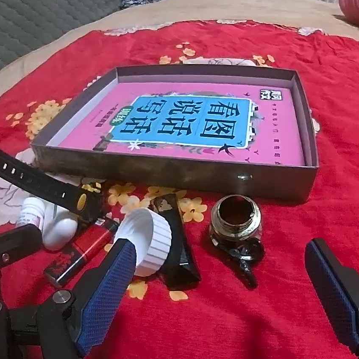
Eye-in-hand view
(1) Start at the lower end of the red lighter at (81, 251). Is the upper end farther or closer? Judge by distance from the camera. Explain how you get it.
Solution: Ends: upper (114, 218); lower (50, 284)
Axis, lower to upper (right, down, forward): [0.51, -0.52, 0.69]
Result: Farther.
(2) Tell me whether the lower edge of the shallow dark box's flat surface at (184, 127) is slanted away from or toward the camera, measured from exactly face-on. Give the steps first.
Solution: Normal (right, down, forward): [-0.12, -0.71, -0.69]
Result: Toward the camera.
